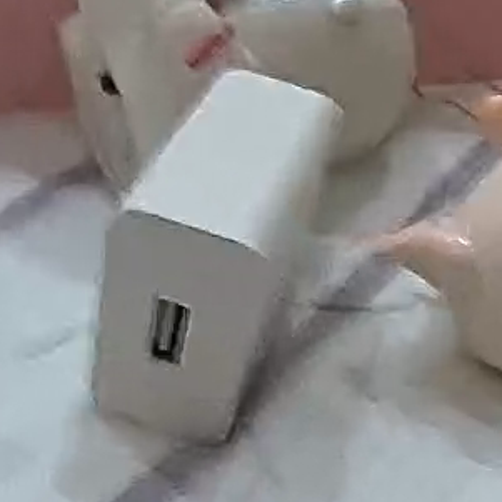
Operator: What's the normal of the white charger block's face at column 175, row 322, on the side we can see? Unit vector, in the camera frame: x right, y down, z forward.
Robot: (-0.25, 0.47, -0.85)
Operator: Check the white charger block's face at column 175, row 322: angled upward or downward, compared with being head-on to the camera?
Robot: Down
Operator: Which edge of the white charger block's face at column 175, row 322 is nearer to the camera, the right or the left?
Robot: Right
